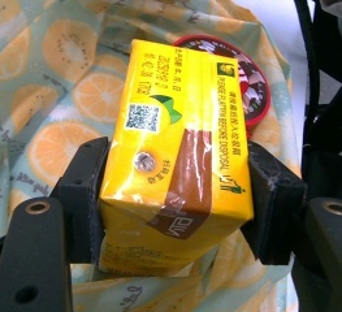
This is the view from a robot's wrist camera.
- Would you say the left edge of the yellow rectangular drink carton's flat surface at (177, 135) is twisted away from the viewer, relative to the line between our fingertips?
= no
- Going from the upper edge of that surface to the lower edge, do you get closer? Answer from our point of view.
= yes
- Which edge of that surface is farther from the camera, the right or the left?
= right
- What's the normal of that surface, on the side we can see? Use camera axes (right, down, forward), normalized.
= [0.23, -0.49, -0.84]
